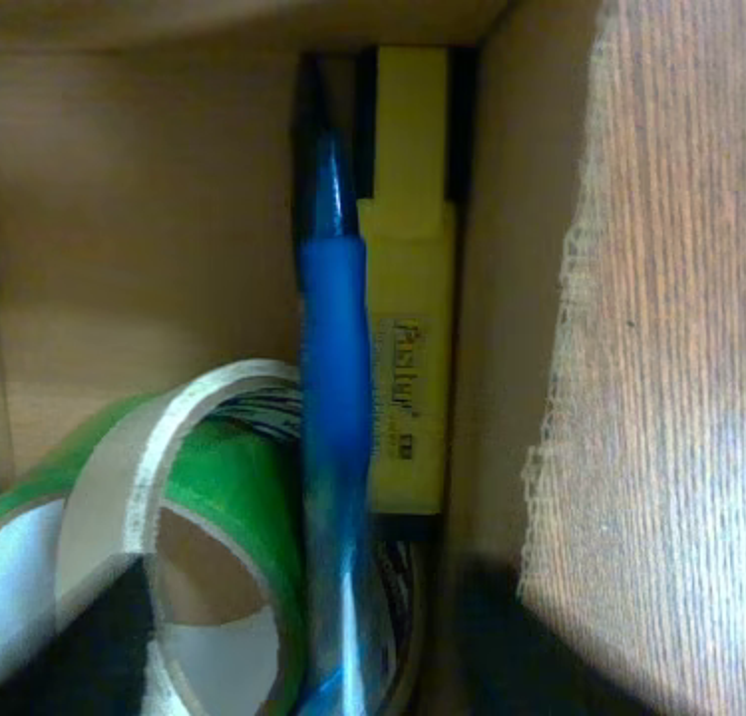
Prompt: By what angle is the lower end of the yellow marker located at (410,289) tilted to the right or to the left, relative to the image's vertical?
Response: left by 1°

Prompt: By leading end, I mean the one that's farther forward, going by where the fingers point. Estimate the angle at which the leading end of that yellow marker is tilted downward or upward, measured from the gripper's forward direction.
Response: up by 74°

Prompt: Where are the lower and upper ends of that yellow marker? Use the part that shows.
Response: (408,515) and (412,47)

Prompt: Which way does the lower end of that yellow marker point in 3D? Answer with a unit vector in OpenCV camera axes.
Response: (0.00, 0.98, 0.17)

